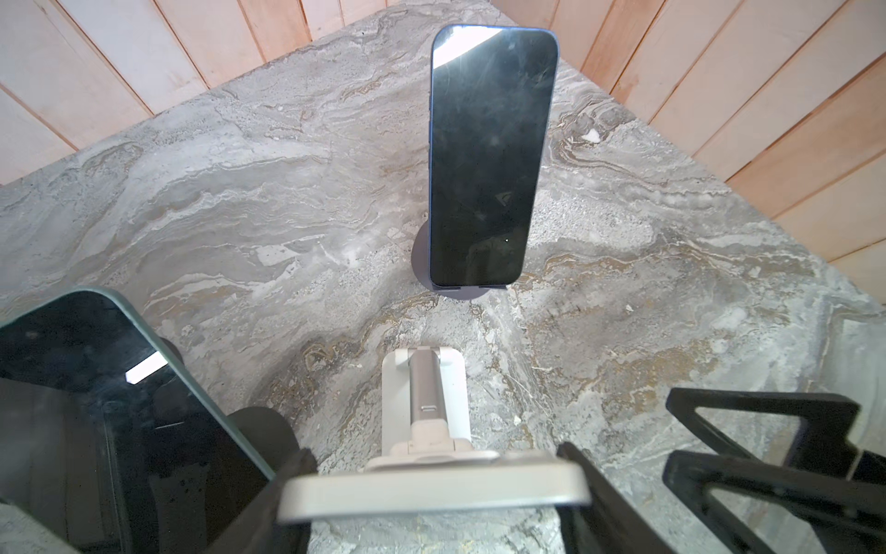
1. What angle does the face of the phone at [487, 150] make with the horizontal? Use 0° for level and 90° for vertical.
52°
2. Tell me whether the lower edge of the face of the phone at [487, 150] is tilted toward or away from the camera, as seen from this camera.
away from the camera
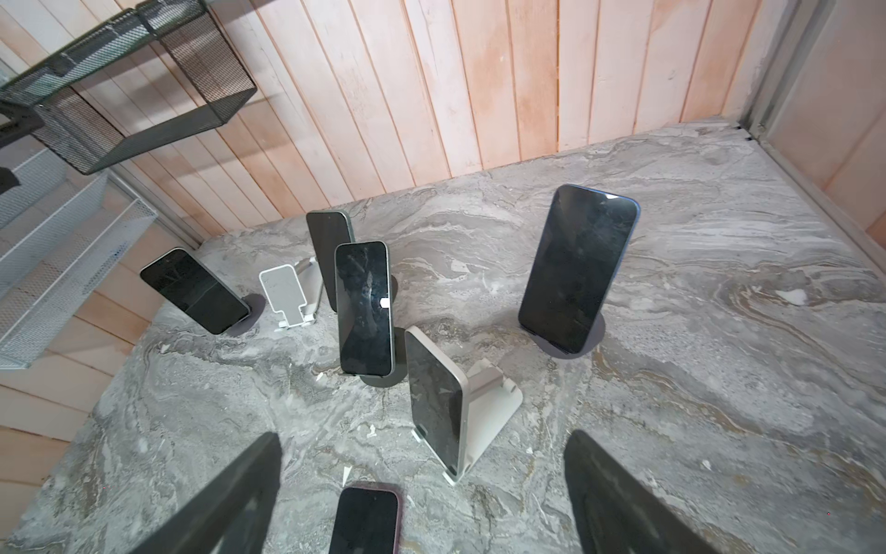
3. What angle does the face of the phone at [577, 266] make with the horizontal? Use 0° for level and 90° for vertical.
52°
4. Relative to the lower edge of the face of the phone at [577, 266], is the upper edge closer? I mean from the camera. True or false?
true
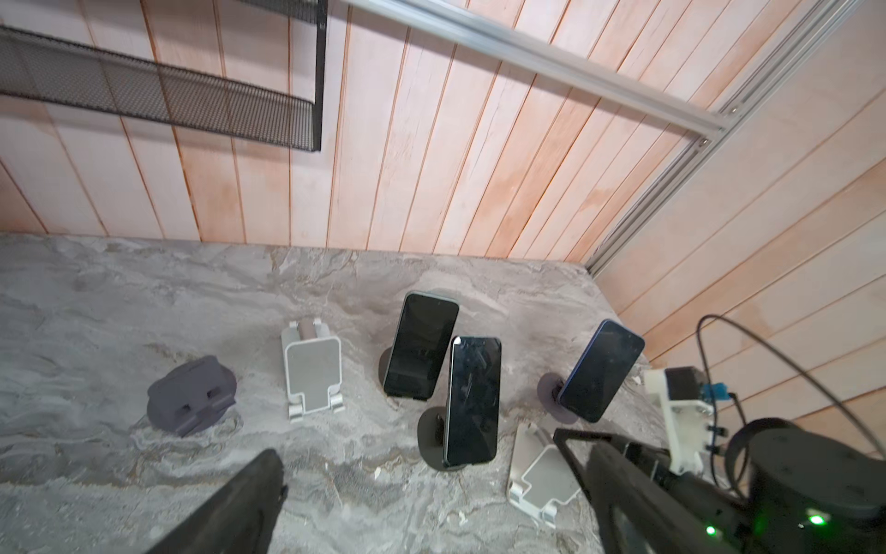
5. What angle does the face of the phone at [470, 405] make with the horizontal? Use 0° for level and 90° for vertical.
37°
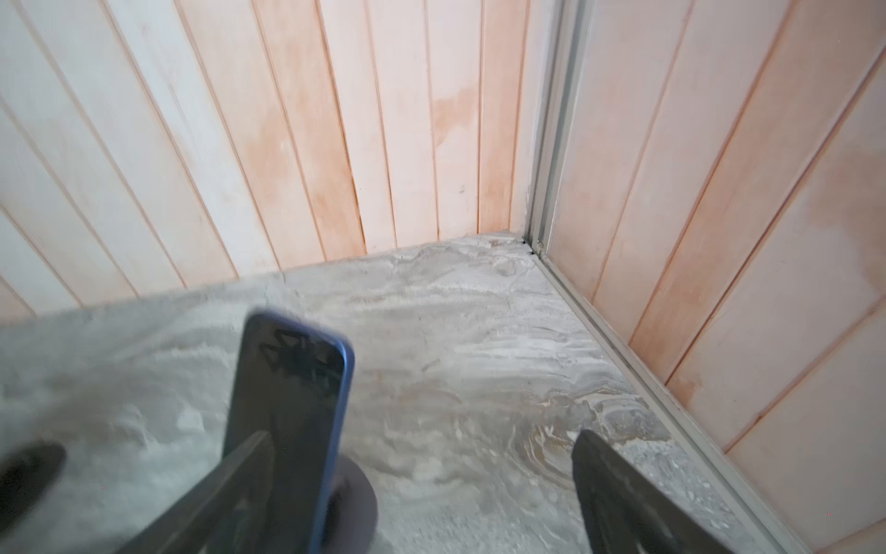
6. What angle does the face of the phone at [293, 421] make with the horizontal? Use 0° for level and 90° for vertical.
52°
